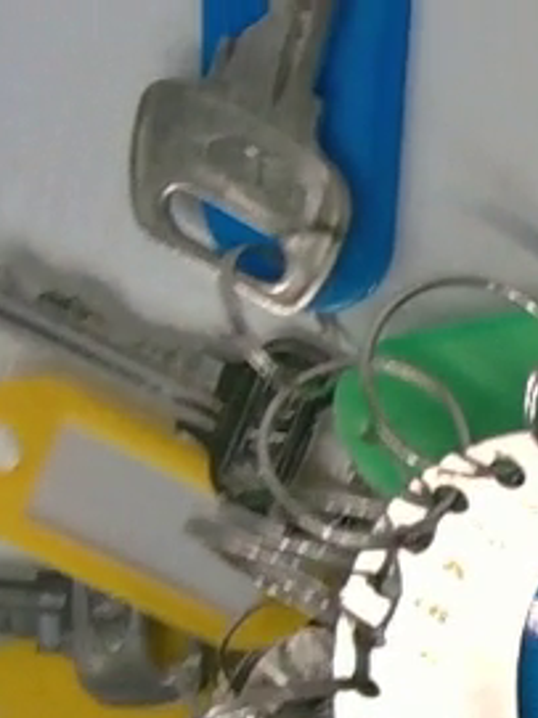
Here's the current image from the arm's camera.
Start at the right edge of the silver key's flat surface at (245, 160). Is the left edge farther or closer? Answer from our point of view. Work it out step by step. Normal (right, down, forward): x=-0.57, y=0.21, z=-0.79
Result: farther
